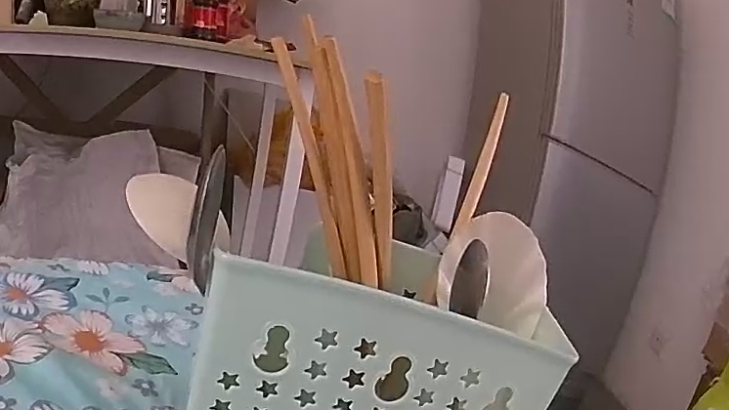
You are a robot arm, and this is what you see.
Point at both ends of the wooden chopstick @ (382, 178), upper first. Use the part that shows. (373, 70) and (383, 287)
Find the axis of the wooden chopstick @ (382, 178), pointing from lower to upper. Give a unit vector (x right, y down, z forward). x=-0.01, y=-0.76, z=-0.64
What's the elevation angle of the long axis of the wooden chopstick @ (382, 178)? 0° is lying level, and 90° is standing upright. 59 degrees
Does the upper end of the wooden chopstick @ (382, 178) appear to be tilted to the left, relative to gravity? yes
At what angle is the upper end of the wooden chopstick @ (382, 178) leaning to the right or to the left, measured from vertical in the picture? 3 degrees to the left
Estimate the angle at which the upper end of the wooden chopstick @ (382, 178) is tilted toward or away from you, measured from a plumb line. 29 degrees toward me
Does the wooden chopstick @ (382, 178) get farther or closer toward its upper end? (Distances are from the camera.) closer
